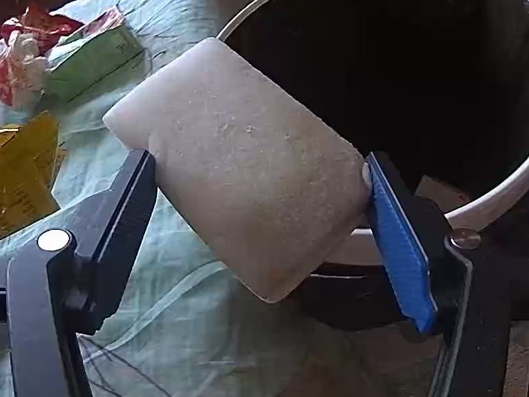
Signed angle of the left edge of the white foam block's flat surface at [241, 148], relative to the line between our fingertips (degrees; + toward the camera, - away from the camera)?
-1

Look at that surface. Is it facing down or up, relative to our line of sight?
up

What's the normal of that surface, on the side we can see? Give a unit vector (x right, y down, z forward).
[0.00, -0.39, -0.92]

